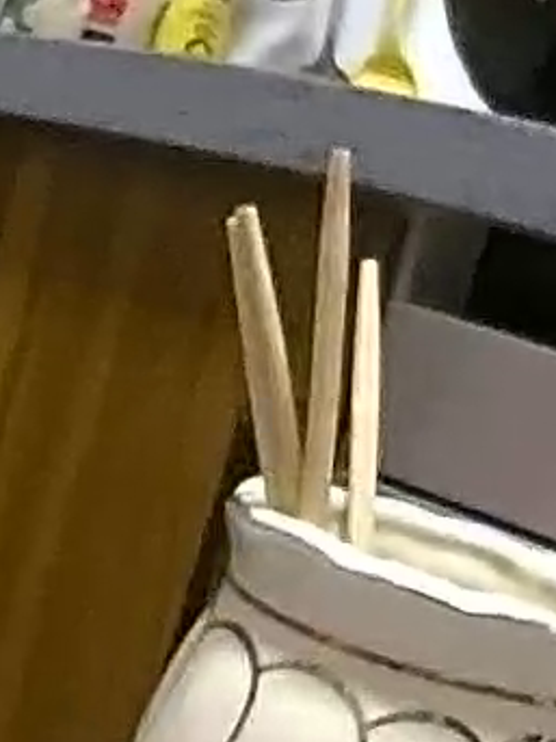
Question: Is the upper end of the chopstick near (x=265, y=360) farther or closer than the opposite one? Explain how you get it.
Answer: Ends: upper (x=241, y=206); lower (x=287, y=515)
Axis, lower to upper (right, down, forward): x=-0.14, y=-0.98, z=-0.17
Result: closer

